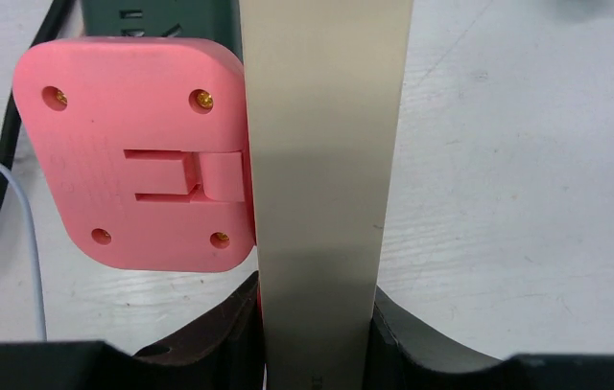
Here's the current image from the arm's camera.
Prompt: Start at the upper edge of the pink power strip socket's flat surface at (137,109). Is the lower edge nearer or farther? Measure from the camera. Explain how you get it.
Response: Normal (right, down, forward): x=-0.06, y=0.44, z=-0.90
Result: Farther

